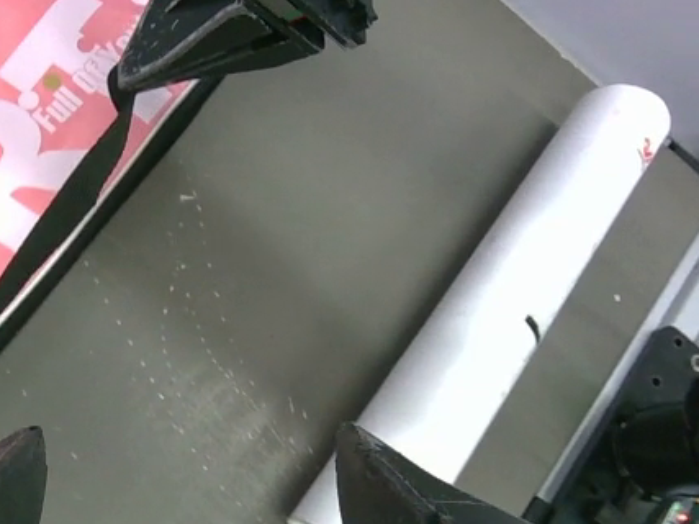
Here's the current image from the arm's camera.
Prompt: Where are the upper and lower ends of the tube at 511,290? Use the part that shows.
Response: 636,87 and 407,459

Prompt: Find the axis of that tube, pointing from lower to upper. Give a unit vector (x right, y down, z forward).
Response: (0.49, -0.69, 0.53)

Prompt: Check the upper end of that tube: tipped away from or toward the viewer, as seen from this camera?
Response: Away from the viewer

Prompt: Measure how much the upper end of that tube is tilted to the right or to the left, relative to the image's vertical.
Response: To the right by 32°

